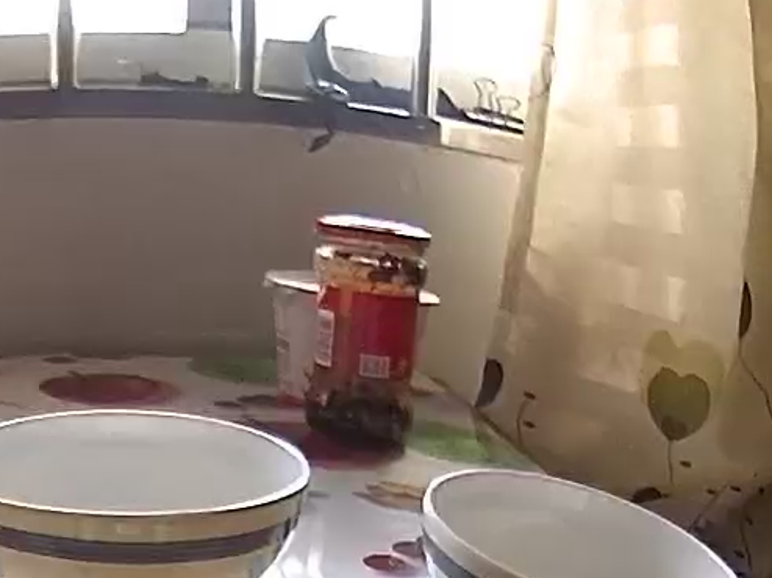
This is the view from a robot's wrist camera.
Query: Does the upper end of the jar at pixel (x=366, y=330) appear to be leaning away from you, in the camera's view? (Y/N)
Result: N
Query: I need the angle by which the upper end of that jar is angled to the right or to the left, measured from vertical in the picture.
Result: To the right by 6 degrees
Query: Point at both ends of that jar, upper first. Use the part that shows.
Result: (x=377, y=218) and (x=353, y=442)
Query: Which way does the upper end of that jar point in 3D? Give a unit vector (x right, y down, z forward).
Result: (0.14, -0.98, -0.11)
